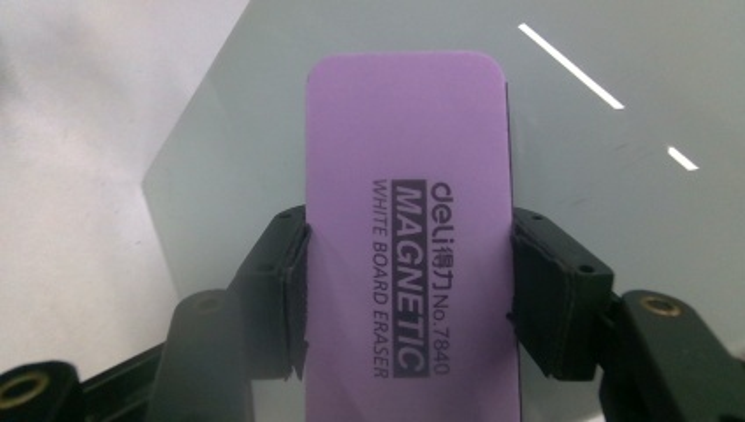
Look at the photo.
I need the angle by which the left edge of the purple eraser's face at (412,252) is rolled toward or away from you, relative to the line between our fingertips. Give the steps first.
Normal (right, down, forward): (-0.08, -0.06, -0.99)
Line between the fingertips: (1.00, 0.01, 0.01)
Result: 5° away.
